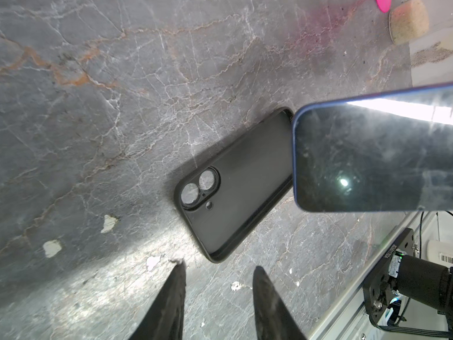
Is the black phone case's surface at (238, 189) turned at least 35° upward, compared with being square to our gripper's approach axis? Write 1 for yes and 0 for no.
0

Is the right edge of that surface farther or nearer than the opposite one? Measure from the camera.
Farther

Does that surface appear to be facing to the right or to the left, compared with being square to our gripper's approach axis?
To the right

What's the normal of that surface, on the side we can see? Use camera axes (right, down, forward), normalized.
[0.55, 0.03, -0.83]

